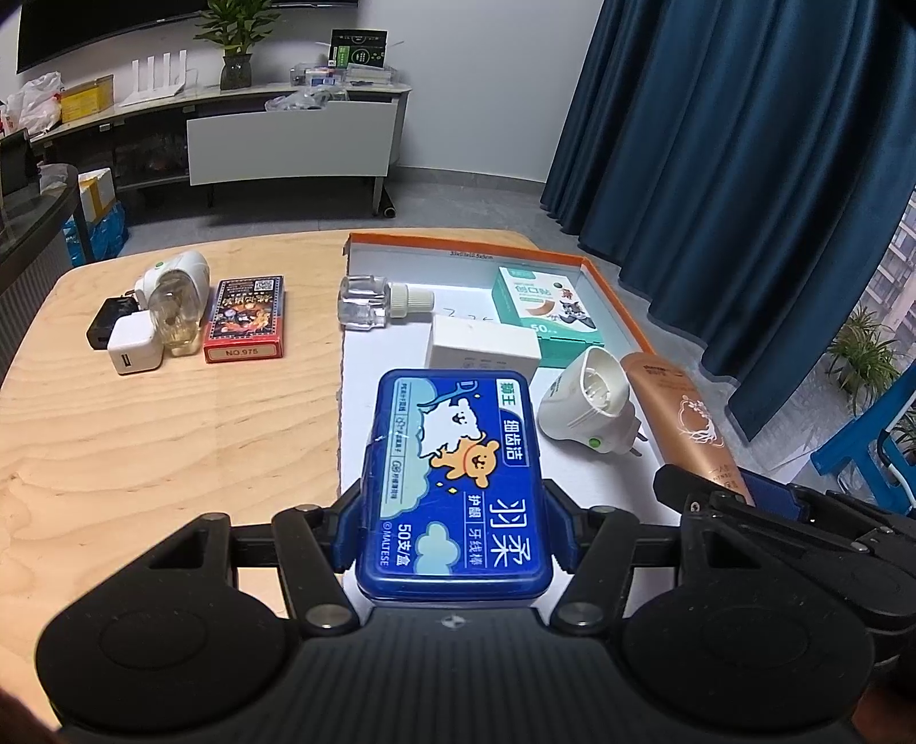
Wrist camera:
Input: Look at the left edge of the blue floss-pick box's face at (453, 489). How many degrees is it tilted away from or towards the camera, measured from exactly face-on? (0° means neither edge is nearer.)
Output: towards the camera by 1°
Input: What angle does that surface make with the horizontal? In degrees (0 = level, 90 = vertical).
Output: 10°
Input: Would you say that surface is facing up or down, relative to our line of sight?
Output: up
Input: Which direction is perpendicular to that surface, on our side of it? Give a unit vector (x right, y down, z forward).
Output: (0.02, -0.70, -0.72)
